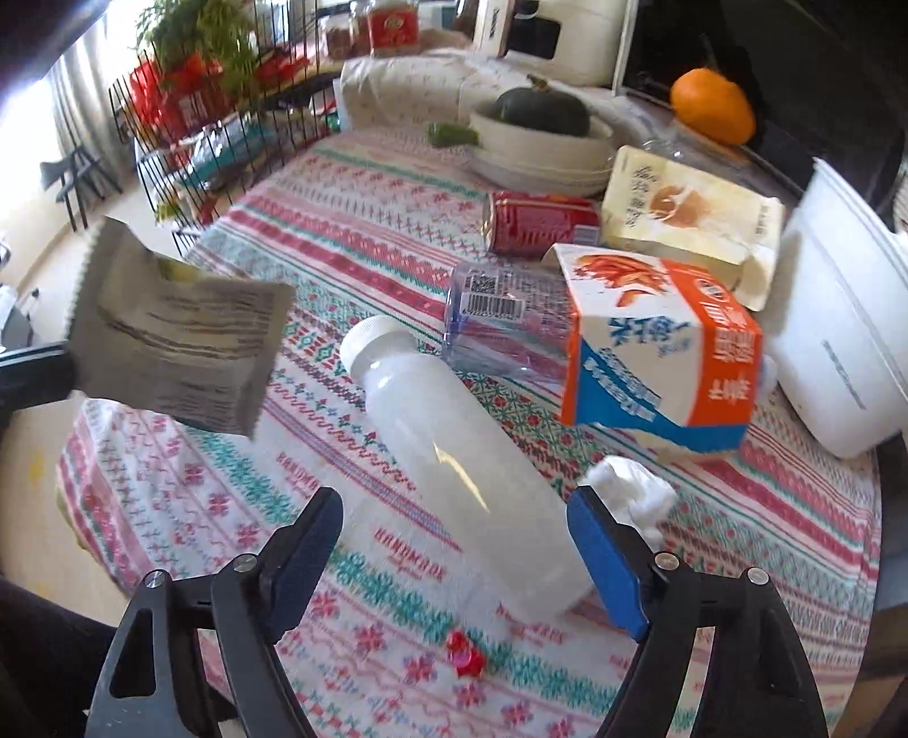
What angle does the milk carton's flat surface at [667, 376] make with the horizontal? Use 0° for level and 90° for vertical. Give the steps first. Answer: Normal (right, down, forward): (-0.05, 0.19, -0.98)
Up: (0.04, -0.52, -0.85)
Result: 43°.
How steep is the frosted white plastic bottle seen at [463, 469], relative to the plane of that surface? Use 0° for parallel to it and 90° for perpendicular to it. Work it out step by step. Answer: Ends: lower [567, 613]; upper [364, 320]
Axis, upper to lower (right, down, forward): (0.54, 0.71, -0.44)
Other normal: (-0.05, 0.19, -0.98)
Result: 33°.
